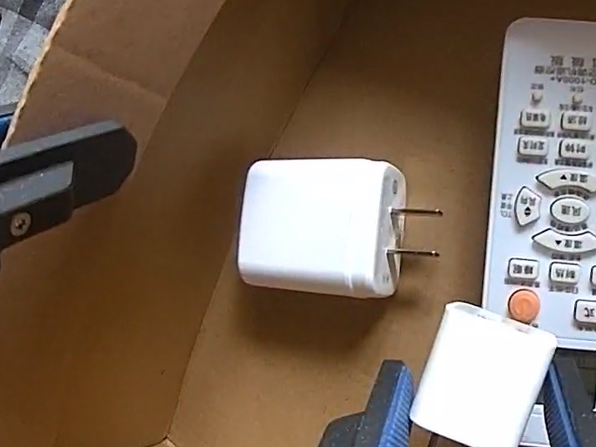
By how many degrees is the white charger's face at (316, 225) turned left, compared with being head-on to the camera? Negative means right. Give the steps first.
Normal (right, down, forward): (-0.46, -0.15, -0.88)
Result: 25
